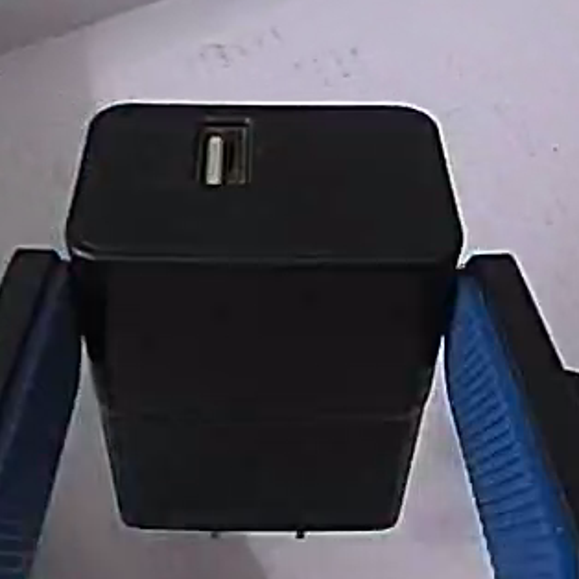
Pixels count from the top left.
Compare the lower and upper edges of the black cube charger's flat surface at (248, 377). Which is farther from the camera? The lower edge.
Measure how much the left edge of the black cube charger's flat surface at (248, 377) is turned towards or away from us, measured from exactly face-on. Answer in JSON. {"direction": "away", "degrees": 3}
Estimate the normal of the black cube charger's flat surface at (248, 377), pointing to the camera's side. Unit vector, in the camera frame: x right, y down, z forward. (-0.01, 0.71, -0.71)
